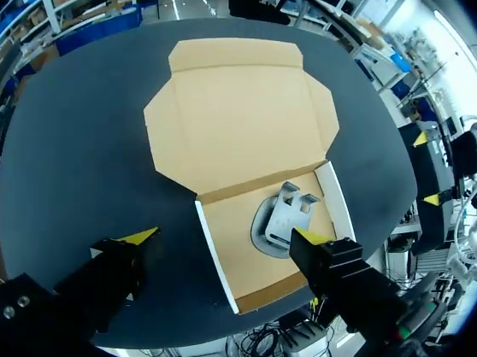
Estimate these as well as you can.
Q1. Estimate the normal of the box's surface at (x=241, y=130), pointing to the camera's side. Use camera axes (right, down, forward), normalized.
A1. x=0.37, y=0.09, z=-0.93

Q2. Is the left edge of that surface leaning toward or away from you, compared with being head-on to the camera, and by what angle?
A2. toward me by 23°

